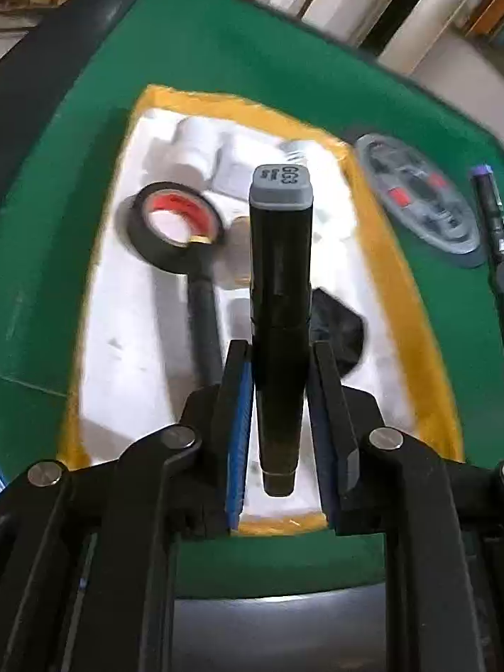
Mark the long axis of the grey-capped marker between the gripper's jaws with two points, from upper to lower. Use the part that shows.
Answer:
[283, 164] and [280, 497]
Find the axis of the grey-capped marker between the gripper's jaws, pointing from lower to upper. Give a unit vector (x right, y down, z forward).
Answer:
(-0.03, -0.74, -0.67)
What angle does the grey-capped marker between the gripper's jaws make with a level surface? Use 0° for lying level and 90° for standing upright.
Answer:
58 degrees
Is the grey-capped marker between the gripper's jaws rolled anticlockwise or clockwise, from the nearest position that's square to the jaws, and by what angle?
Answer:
Anticlockwise by 1 degree
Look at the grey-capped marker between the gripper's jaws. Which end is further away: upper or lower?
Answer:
Lower
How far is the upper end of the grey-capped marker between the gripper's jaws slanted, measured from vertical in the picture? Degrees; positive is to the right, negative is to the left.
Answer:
0
